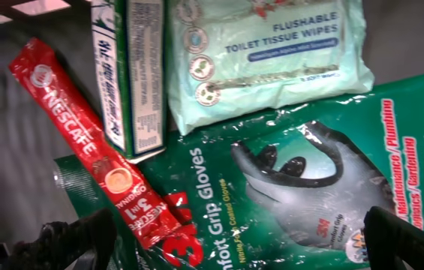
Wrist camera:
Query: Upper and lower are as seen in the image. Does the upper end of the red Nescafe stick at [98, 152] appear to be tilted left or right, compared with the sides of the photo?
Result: left
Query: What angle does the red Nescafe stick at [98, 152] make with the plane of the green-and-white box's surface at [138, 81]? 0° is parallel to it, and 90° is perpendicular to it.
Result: 50°
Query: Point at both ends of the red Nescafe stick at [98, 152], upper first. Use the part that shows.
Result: [16, 43] and [164, 239]
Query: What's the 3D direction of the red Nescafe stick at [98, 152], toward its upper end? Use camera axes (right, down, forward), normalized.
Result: [-0.59, -0.81, 0.02]
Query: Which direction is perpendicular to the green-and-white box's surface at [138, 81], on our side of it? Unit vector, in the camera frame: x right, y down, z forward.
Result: [0.62, 0.48, -0.63]
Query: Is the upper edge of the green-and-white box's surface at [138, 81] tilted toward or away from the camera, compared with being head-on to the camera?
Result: toward the camera
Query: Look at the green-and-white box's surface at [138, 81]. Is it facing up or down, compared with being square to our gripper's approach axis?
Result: down
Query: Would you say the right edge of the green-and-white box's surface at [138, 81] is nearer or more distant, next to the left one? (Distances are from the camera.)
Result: more distant
